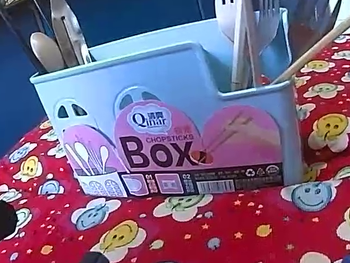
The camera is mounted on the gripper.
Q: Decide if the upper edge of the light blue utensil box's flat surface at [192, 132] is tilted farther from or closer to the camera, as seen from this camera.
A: closer
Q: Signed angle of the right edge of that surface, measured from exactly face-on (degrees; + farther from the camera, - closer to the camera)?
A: -14
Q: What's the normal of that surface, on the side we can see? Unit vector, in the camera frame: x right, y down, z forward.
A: (-0.25, 0.49, -0.84)
